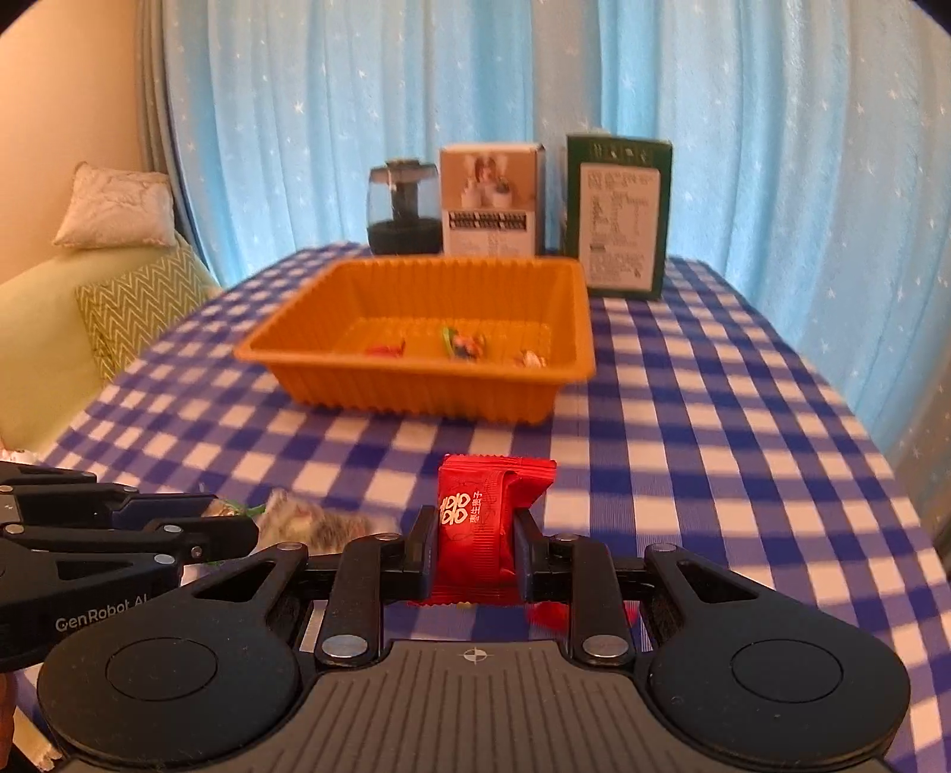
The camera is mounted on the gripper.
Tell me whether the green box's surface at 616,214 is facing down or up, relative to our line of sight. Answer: down
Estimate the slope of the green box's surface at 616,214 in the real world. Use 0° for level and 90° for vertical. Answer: 88°
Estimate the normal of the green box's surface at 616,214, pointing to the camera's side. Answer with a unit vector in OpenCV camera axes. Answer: (-0.12, 0.52, -0.85)
